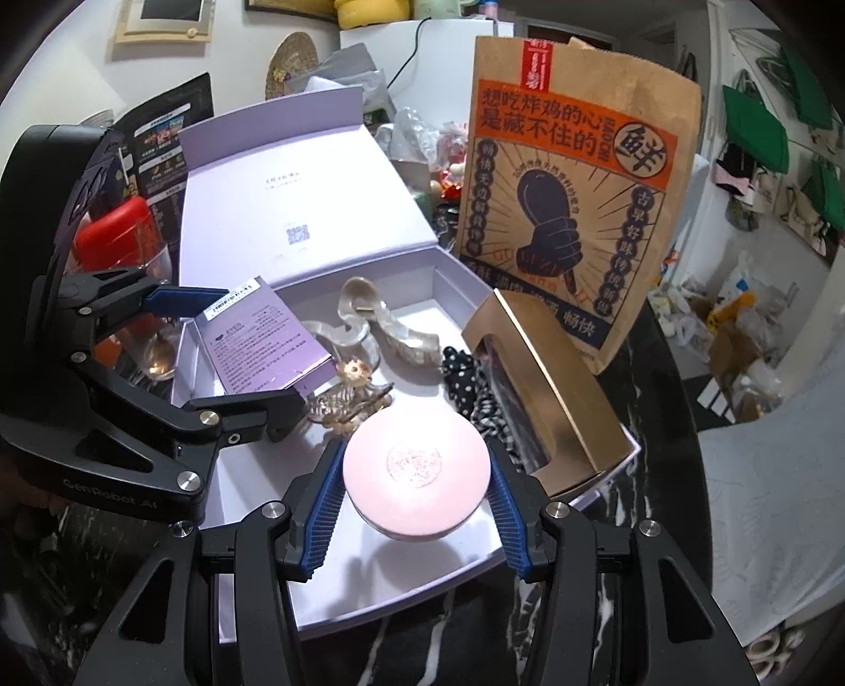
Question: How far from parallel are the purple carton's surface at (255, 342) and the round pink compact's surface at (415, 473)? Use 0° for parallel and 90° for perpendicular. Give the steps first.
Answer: Normal (right, down, forward): x=0.00, y=-0.64, z=-0.77
Other normal: x=-0.01, y=-0.67, z=-0.74
Result: 3 degrees

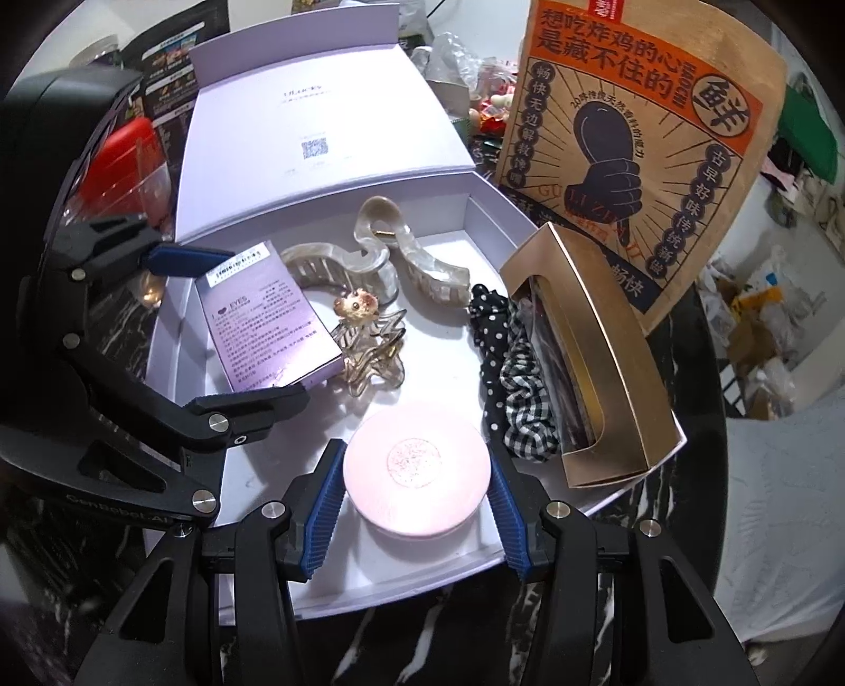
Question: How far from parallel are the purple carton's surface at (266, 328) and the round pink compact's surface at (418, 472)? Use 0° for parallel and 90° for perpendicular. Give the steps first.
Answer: Normal (right, down, forward): x=0.15, y=-0.51, z=-0.84
Other normal: x=-0.01, y=-0.67, z=-0.74
Result: 14 degrees

